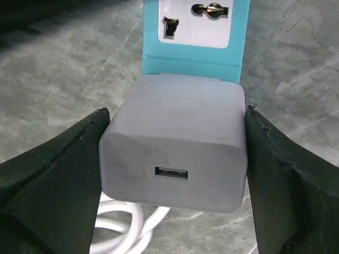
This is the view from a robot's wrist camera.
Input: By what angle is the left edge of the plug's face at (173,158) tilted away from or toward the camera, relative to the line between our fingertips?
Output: 6 deg away.
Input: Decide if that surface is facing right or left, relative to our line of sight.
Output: Left.
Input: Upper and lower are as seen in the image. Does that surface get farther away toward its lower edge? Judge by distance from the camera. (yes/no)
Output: Yes.
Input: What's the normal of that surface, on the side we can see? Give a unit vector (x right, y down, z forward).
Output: (-0.16, 0.46, -0.87)
